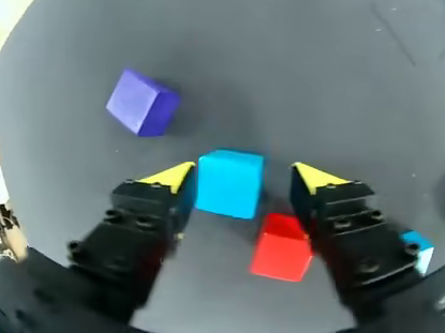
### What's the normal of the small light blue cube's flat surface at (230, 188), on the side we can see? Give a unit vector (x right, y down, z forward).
(-0.19, 0.20, -0.96)

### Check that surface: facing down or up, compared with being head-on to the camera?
down

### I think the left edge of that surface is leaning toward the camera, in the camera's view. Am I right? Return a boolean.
false

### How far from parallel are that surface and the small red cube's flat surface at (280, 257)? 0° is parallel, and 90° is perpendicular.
3°

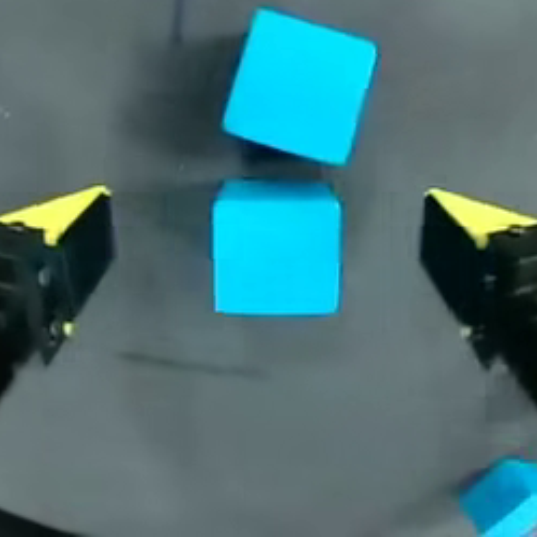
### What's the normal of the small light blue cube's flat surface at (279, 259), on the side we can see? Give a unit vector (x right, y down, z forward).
(0.02, 0.33, -0.94)

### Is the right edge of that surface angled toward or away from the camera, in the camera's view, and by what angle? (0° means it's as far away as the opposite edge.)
2° away

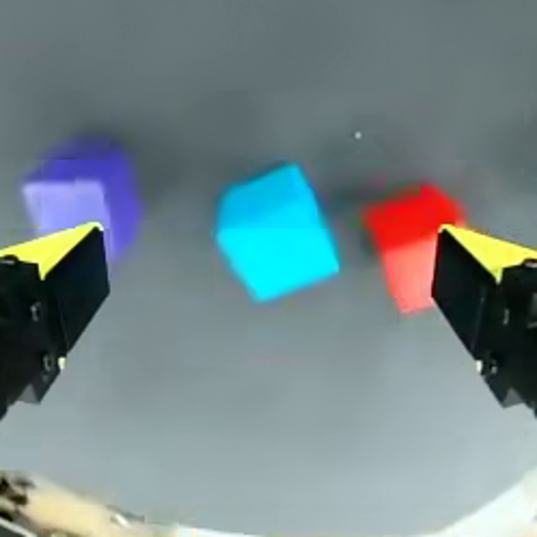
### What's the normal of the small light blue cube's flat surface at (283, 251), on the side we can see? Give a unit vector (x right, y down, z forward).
(0.06, 0.56, -0.83)

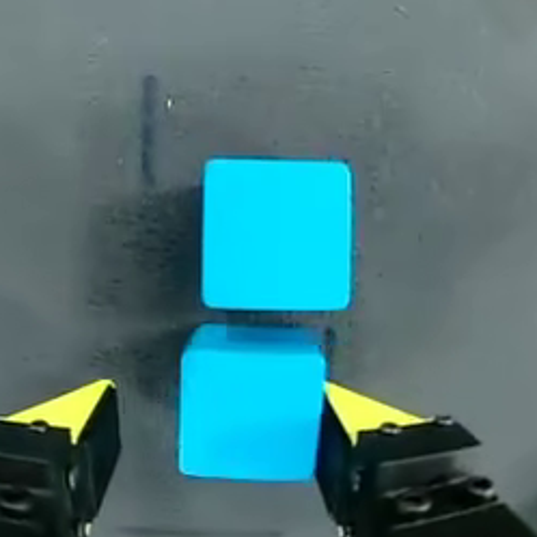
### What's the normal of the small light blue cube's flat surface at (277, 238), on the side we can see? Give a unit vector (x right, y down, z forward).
(0.04, 0.06, -1.00)

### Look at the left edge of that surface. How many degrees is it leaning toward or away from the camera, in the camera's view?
4° toward

